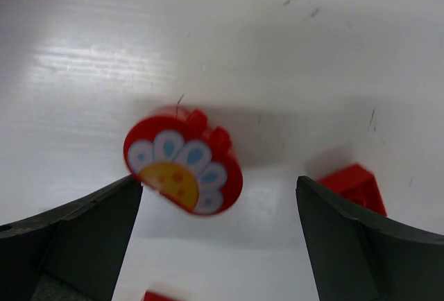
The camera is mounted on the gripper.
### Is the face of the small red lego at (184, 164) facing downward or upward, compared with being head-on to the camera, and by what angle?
Downward by 22 deg

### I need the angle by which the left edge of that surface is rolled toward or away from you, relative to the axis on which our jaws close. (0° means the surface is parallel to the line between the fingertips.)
Toward me by 5 deg

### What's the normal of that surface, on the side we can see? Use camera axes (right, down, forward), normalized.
x=0.06, y=0.33, z=-0.94

